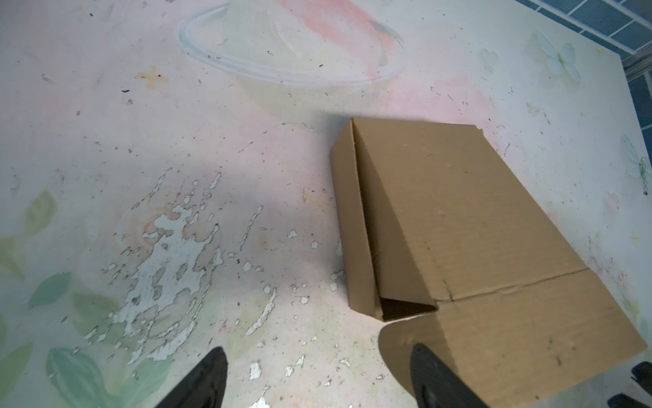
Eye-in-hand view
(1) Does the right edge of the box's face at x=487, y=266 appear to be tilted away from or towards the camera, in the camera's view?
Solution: away
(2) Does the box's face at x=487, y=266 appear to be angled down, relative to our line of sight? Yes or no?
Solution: no
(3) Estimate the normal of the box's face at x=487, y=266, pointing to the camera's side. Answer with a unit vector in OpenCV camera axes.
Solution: x=0.24, y=-0.59, z=-0.77
